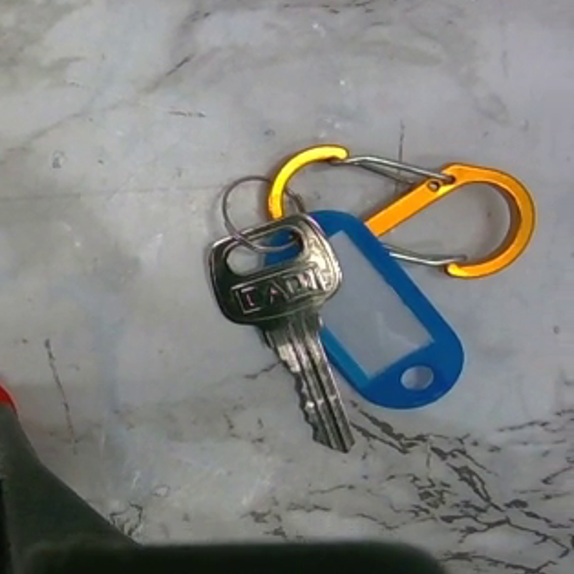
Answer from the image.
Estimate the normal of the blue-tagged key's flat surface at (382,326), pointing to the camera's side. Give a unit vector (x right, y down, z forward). [0.11, 0.25, -0.96]
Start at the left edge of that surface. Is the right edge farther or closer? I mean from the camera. Farther
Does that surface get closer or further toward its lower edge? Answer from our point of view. Further
